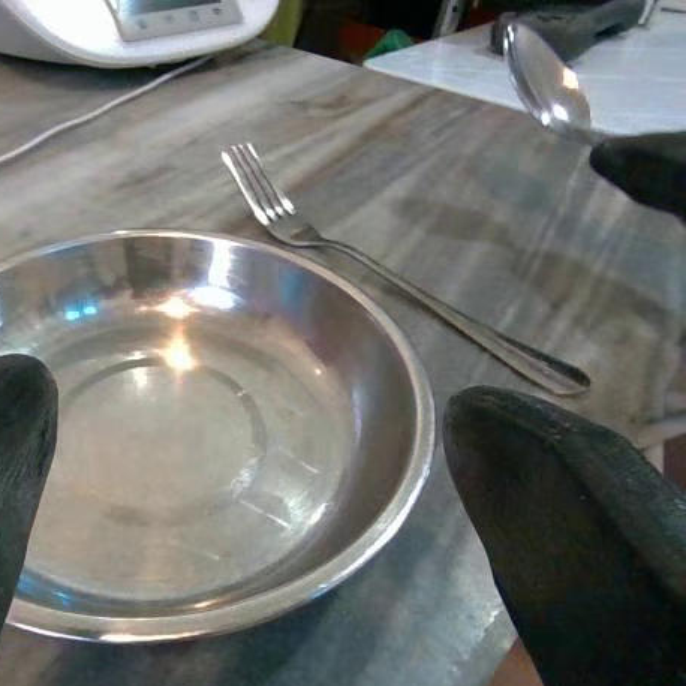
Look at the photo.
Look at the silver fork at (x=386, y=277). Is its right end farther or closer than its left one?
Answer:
Closer
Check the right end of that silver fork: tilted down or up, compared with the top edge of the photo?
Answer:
Down
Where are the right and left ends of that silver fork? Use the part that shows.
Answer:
(x=583, y=394) and (x=209, y=173)
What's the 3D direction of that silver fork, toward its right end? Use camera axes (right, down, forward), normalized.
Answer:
x=0.74, y=0.53, z=-0.41
